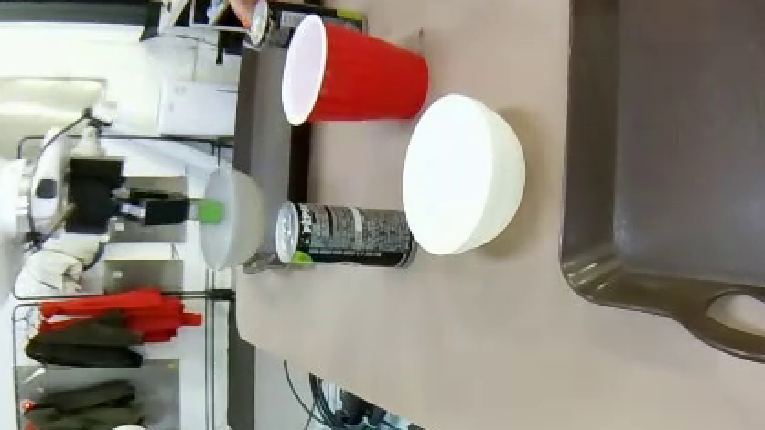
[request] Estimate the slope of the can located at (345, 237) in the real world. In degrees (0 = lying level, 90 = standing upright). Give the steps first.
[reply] Ends: right (415, 237); left (275, 237)
Axis, left to right (right, down, forward): x=0.90, y=0.03, z=0.44
Up: x=-0.89, y=-0.04, z=-0.45
Result: 89°
